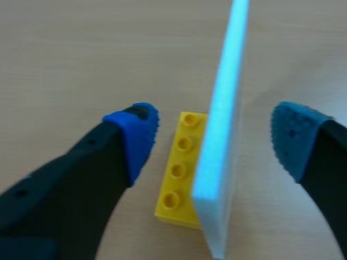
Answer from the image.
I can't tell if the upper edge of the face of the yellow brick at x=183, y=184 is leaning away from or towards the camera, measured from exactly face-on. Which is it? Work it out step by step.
Normal (right, down, forward): [-0.14, -0.47, -0.87]
Result: away from the camera

